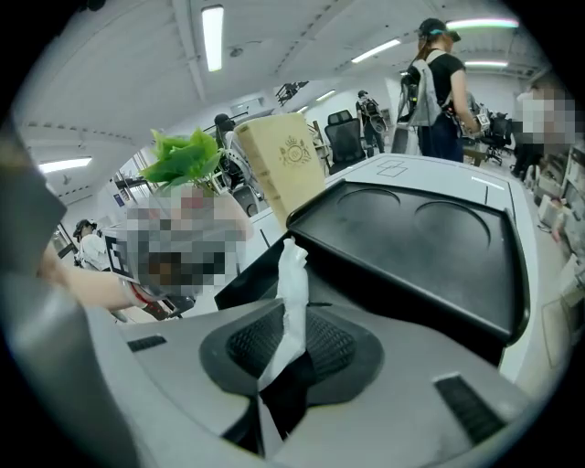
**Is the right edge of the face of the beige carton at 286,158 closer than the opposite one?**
No.

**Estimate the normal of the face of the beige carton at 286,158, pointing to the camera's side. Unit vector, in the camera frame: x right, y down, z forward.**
(0.70, 0.16, -0.70)

